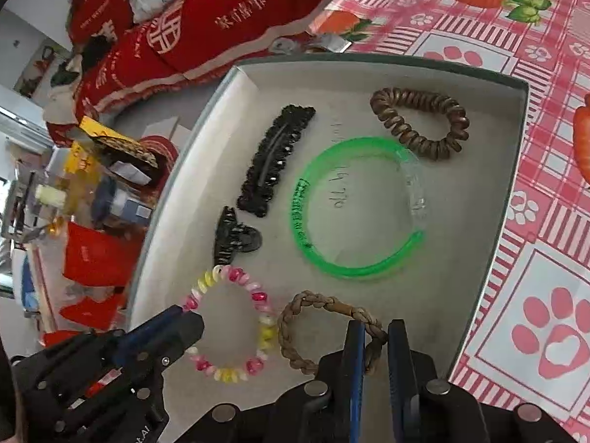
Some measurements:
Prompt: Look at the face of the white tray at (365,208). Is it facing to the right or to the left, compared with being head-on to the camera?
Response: left

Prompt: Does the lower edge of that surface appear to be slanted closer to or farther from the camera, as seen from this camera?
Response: closer

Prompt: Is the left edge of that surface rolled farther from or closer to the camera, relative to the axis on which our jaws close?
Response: farther

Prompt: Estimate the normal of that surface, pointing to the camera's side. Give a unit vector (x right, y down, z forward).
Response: [-0.51, -0.26, -0.82]

